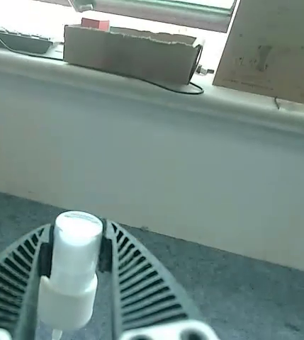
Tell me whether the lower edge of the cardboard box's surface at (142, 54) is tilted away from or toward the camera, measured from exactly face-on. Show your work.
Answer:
Normal (right, down, forward): [-0.22, 0.48, -0.85]
Result: Away.
